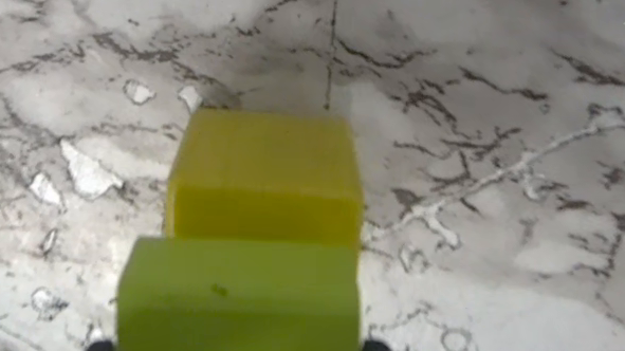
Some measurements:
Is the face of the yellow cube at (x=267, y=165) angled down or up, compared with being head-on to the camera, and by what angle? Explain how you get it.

Normal (right, down, forward): (0.06, -0.91, -0.42)
Result: Up by 66 degrees.

